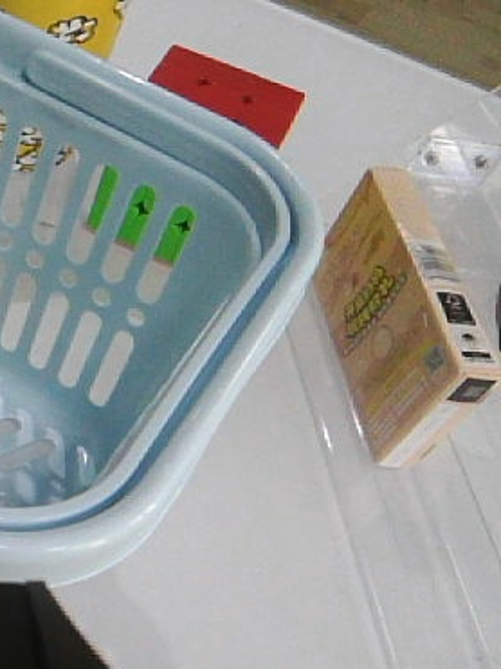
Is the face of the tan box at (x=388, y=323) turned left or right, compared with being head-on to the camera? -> Left.
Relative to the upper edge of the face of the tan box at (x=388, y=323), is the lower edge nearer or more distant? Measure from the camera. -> Nearer.
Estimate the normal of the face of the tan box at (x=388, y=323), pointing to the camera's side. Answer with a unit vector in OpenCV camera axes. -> [-0.90, -0.10, -0.43]
